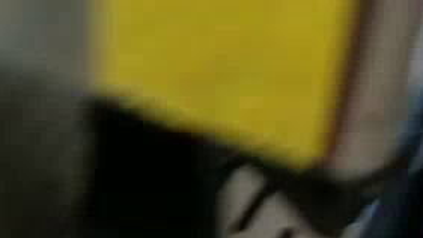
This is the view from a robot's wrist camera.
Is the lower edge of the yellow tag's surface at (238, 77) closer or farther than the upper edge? Farther
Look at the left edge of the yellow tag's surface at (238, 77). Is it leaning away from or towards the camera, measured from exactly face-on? Away
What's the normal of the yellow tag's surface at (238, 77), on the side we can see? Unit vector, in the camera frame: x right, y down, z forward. x=-0.37, y=0.53, z=-0.76
